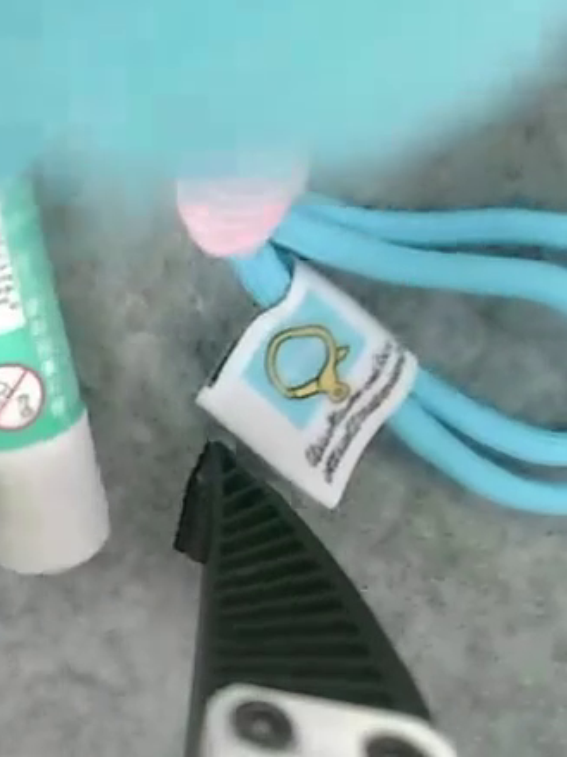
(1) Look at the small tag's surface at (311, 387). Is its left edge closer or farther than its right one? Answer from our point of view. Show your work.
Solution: Normal (right, down, forward): x=0.36, y=0.30, z=-0.88
Result: closer
